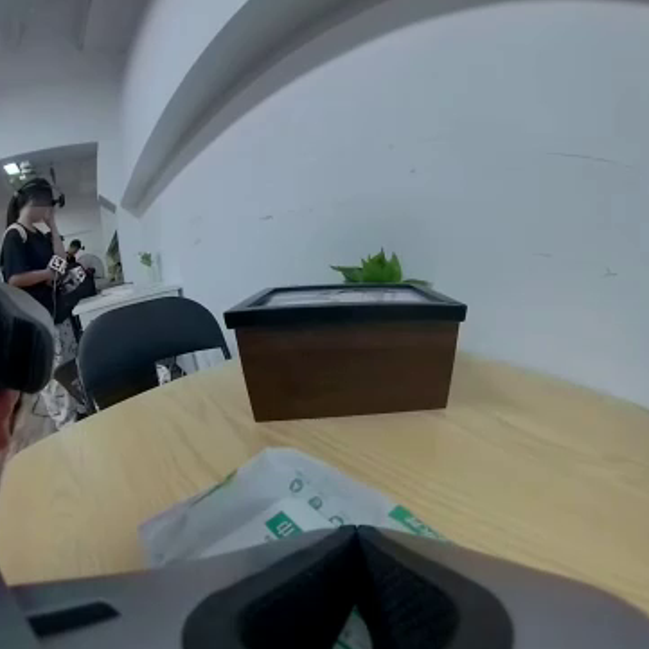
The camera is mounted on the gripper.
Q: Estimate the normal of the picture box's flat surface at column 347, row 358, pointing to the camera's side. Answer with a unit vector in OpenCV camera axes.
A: (0.00, 0.27, -0.96)
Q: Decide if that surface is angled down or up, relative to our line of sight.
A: Down.
